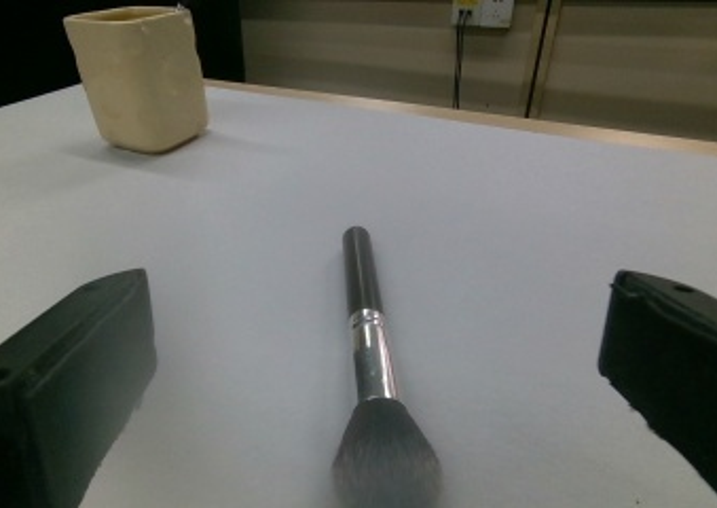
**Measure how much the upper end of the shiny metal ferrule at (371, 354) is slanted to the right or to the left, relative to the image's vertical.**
Left by 8 degrees

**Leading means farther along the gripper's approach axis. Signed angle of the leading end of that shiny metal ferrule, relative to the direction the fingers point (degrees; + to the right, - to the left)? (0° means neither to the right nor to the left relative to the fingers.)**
-2

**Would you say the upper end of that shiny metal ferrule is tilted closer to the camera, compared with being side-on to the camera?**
No

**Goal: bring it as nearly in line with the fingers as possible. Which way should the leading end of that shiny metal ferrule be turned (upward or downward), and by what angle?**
Turn it down by 17 degrees

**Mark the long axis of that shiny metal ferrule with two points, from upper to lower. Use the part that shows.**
(364, 309) and (378, 401)

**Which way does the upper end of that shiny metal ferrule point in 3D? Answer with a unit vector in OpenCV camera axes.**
x=-0.09, y=-0.57, z=0.81

